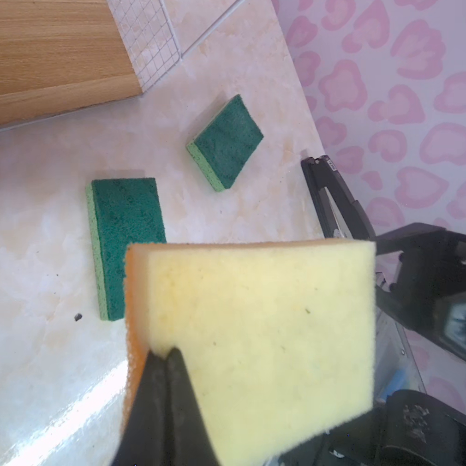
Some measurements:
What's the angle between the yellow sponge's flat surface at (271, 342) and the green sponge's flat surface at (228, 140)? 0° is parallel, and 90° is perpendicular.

13 deg

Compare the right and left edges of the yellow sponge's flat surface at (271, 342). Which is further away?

the right edge

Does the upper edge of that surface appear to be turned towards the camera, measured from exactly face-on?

yes

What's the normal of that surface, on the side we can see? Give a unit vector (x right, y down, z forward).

x=0.63, y=0.08, z=-0.77

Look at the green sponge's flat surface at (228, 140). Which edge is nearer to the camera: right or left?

the left edge

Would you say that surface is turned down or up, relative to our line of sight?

up

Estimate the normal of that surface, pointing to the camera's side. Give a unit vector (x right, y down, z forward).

x=0.73, y=-0.11, z=-0.68

